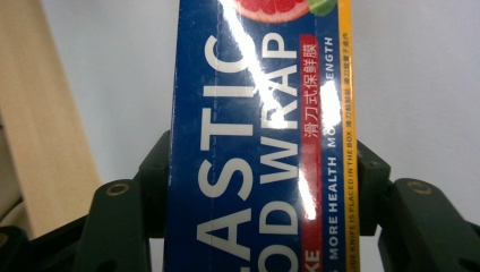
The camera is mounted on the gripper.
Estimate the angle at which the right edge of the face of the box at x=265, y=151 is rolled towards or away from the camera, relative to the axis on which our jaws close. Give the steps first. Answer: Normal (right, down, forward): [0.00, -0.13, -0.99]
Line between the fingertips: [1.00, 0.01, 0.01]
Result: 1 deg towards the camera
